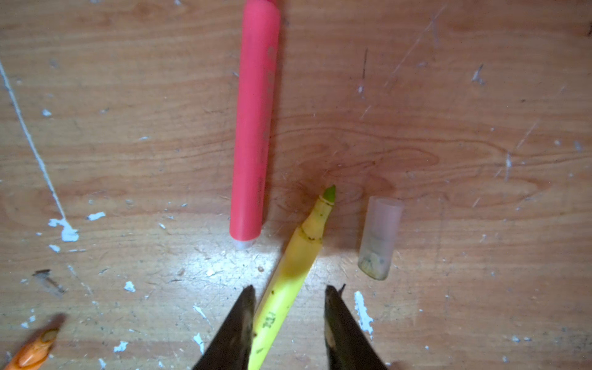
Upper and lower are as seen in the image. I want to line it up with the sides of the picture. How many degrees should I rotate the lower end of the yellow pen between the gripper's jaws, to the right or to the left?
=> turn it to the right by 26 degrees
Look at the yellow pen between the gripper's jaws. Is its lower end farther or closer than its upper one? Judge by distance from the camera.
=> farther
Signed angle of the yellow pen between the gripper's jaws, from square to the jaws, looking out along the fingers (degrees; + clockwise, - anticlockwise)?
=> 27
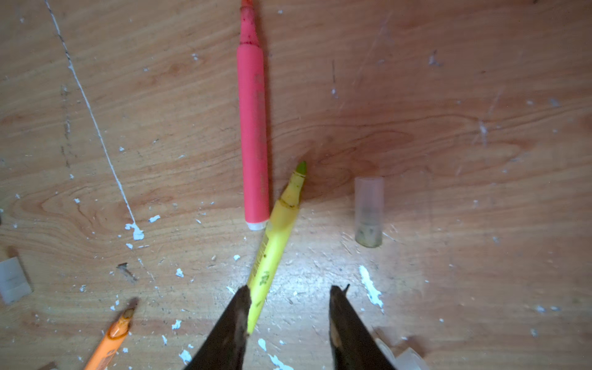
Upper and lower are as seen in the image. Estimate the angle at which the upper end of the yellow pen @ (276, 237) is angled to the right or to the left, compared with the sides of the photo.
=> to the right by 19 degrees
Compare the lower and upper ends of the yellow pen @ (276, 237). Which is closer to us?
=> the upper end
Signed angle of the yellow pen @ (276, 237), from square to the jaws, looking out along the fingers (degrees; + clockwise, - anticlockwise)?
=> 21
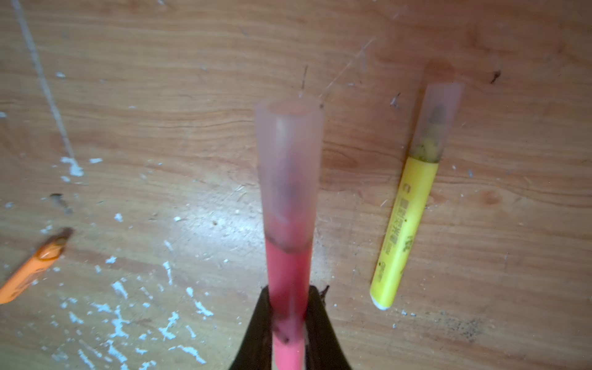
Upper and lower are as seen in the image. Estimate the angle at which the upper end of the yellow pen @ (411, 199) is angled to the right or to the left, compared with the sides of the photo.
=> to the right by 17 degrees
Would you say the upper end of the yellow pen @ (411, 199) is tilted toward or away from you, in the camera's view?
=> toward me
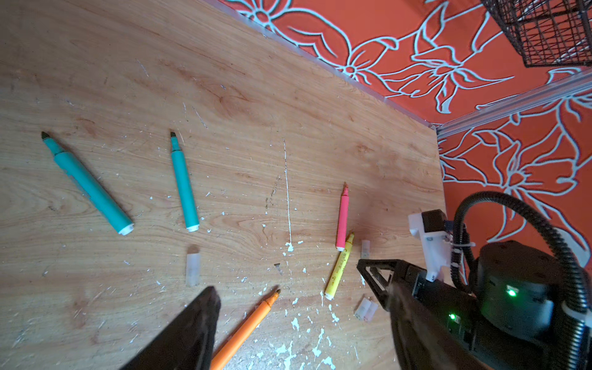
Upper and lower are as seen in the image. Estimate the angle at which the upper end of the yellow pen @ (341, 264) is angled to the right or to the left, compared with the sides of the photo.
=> to the right by 21 degrees
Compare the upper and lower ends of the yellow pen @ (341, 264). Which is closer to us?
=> the lower end
